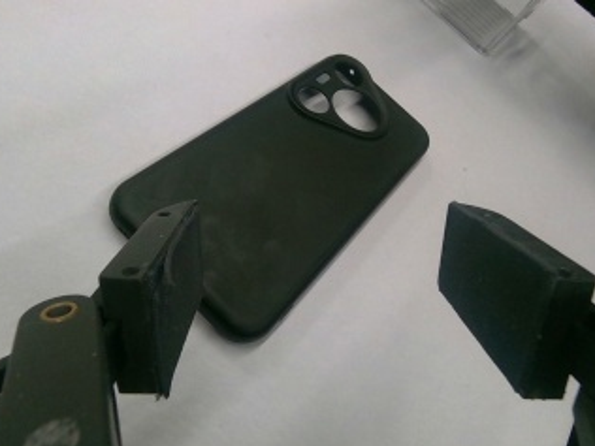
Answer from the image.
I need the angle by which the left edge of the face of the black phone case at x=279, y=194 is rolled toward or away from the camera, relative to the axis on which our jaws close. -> 20 degrees toward
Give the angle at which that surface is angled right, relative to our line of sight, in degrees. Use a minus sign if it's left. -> 23
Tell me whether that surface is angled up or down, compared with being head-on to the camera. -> Up
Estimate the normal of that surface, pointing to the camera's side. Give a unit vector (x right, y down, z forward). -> [0.37, -0.45, -0.81]
